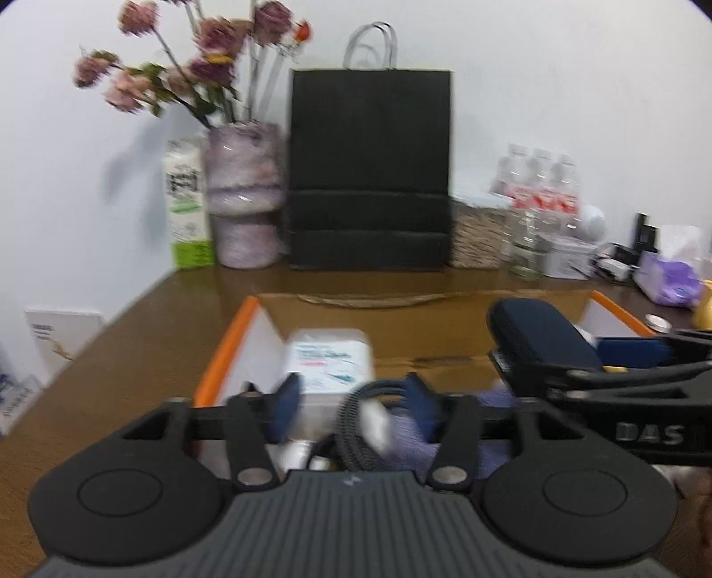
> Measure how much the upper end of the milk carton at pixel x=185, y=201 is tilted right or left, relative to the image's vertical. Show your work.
Ends: upper x=181, y=134; lower x=194, y=268
Result: 5° left
